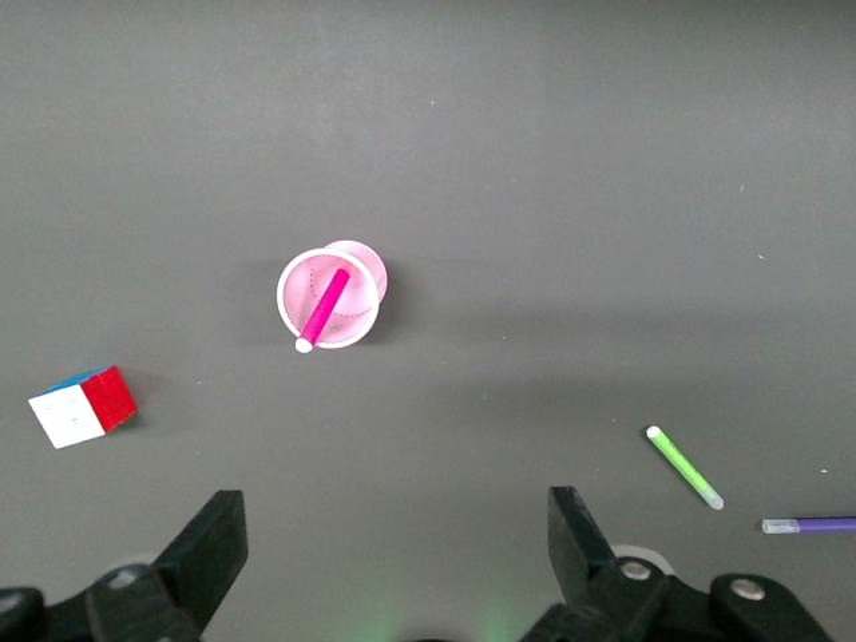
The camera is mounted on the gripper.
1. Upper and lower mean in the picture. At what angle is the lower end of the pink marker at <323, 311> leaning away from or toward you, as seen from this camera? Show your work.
Ends: lower <300, 352>; upper <345, 270>
Axis, upper to lower (right, down, forward): x=-0.27, y=0.73, z=-0.63
Result: toward by 35°
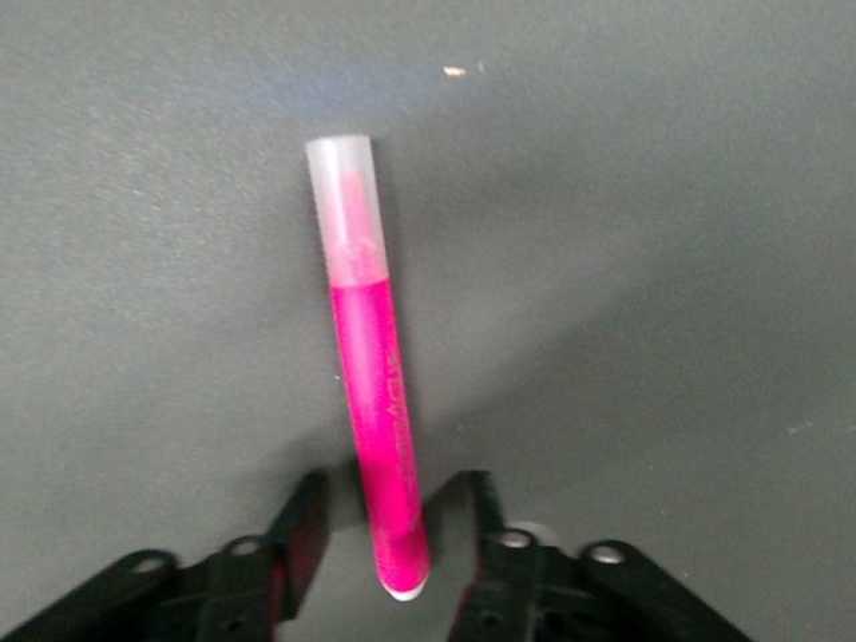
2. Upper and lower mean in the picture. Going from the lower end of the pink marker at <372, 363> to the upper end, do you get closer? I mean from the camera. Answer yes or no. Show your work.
Ends: upper <337, 136>; lower <409, 600>
Axis, lower to upper (right, down, forward): x=-0.12, y=-0.97, z=-0.22
Result: yes
